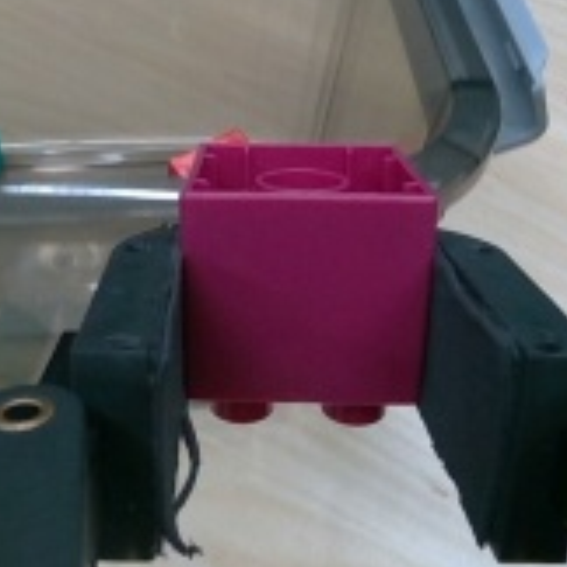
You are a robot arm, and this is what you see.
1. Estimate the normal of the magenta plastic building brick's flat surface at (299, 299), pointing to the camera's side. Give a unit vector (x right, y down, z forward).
(0.02, 0.35, -0.94)
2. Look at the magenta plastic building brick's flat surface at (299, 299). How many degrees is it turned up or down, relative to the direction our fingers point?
up by 1 degree
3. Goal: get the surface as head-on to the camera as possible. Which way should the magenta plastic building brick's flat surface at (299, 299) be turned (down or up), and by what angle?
turn it up by 22 degrees
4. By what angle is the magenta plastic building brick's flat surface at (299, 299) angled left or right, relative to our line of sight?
right by 2 degrees
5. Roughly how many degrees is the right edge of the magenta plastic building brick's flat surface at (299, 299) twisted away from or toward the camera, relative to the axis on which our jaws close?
toward by 3 degrees
